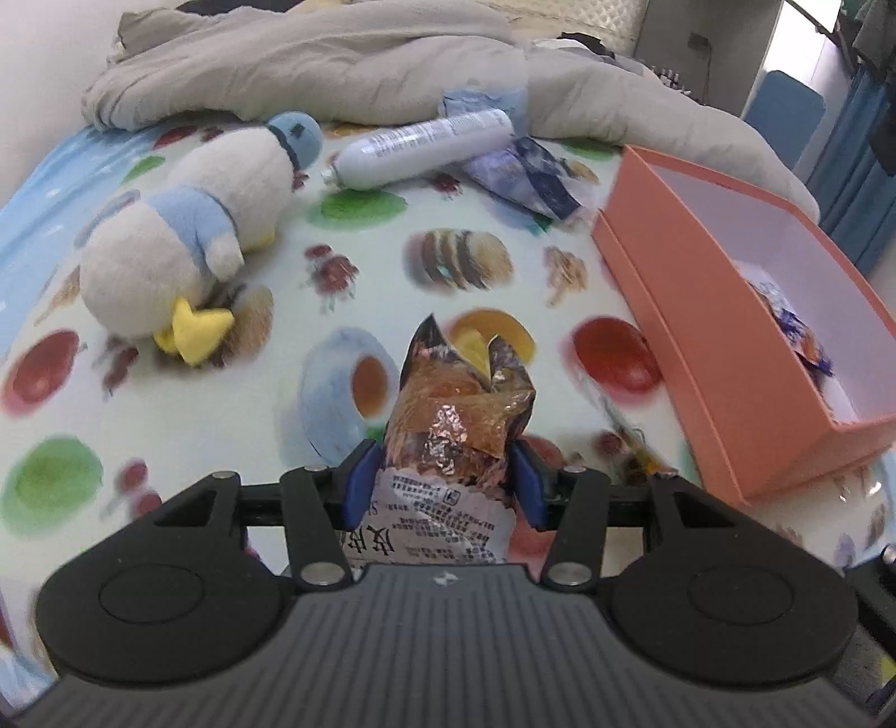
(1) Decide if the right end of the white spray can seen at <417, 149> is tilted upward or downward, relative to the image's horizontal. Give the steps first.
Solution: Ends: right <512, 125>; left <323, 181>
Result: Upward.
